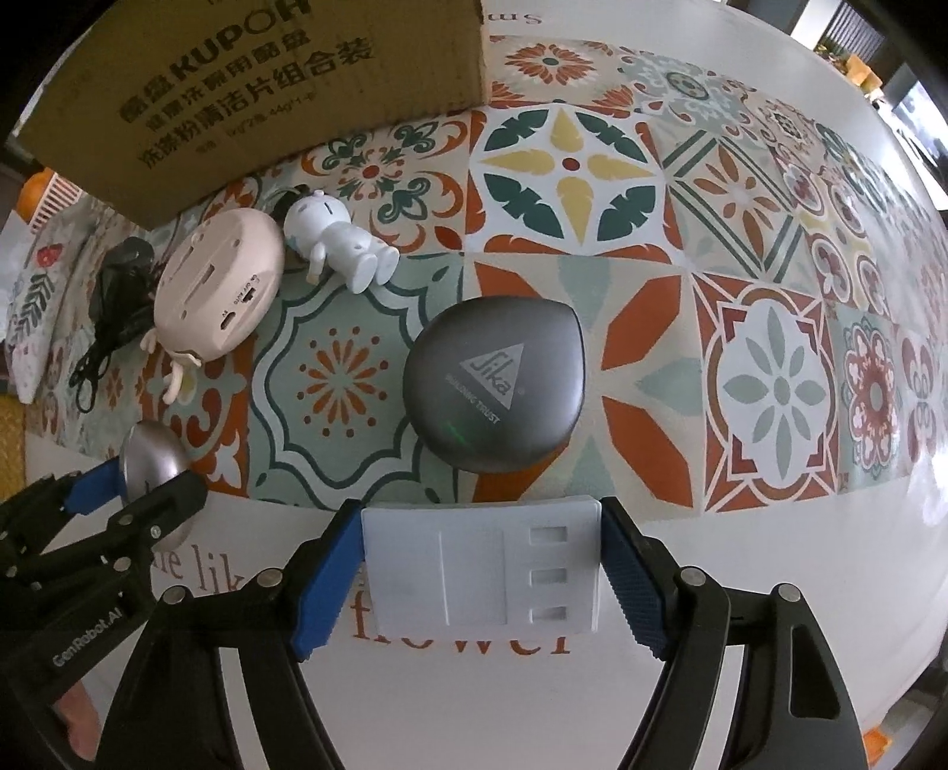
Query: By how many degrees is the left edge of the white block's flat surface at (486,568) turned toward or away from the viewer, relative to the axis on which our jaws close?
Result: 3 degrees away.
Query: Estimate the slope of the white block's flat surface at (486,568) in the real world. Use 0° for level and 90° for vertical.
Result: 2 degrees.
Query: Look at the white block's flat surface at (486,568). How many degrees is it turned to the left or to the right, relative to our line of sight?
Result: 2 degrees left.
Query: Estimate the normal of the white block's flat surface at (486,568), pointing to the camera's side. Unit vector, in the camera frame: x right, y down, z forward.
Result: x=-0.06, y=-0.12, z=-0.99
